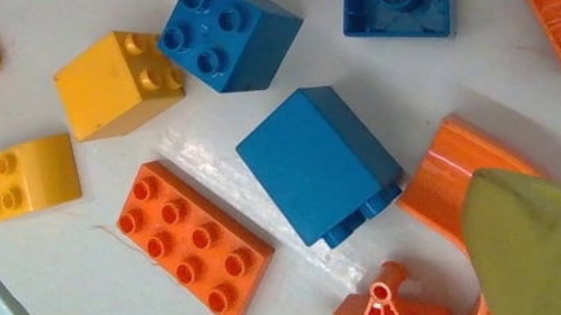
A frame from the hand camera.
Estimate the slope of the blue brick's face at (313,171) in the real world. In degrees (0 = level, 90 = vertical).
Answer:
0 degrees
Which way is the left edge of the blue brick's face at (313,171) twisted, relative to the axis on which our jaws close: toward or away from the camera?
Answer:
Away
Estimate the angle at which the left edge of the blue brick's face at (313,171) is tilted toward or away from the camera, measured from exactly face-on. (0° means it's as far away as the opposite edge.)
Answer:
20 degrees away
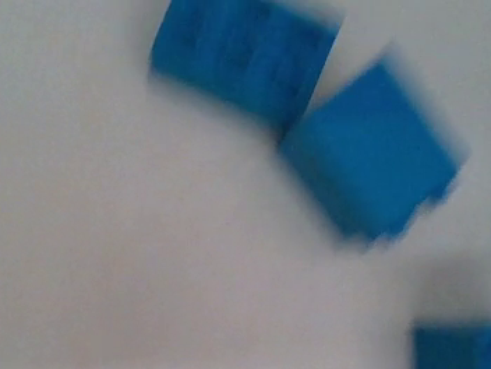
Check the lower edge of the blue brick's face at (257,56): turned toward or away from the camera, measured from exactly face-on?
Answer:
Toward
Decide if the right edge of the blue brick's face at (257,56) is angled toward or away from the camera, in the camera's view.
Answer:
Away
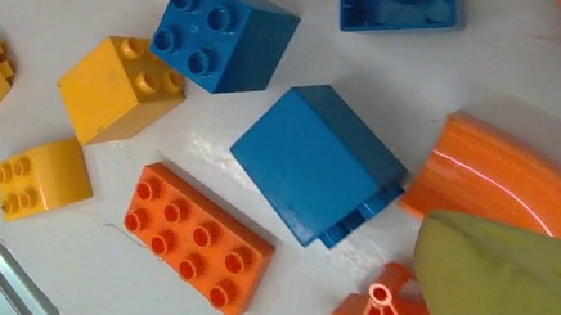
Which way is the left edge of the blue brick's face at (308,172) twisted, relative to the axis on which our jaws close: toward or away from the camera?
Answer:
Away
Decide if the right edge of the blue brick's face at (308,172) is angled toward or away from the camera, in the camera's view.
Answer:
Toward
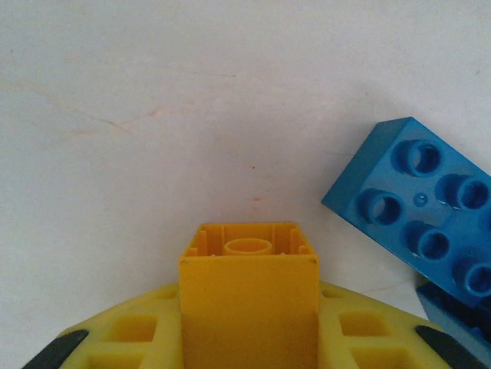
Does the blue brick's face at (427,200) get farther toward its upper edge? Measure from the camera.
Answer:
No
